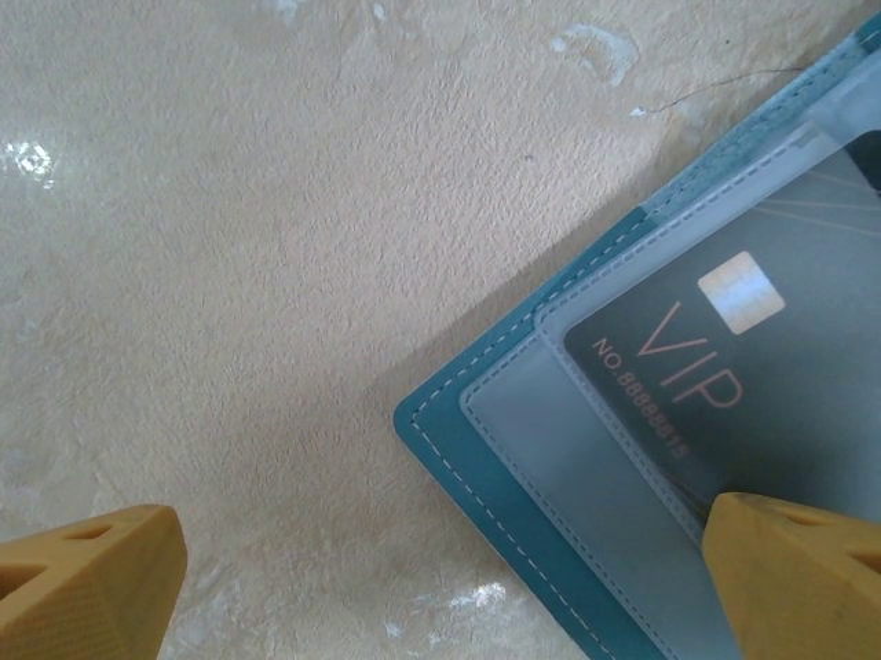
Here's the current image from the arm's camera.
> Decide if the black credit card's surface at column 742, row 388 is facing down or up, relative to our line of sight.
Down.
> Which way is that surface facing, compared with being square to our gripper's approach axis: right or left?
Left.
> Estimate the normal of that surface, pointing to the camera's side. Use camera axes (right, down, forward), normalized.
x=-0.17, y=0.12, z=-0.98
